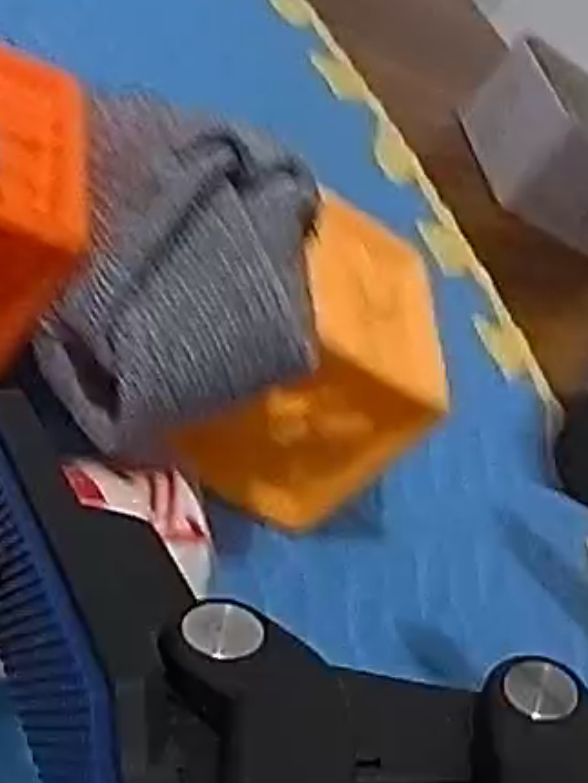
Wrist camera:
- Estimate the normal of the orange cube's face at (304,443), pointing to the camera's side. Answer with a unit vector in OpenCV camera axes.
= x=0.09, y=0.75, z=-0.66
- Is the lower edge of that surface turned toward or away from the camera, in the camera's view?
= away
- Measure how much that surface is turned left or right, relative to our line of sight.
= right by 8°
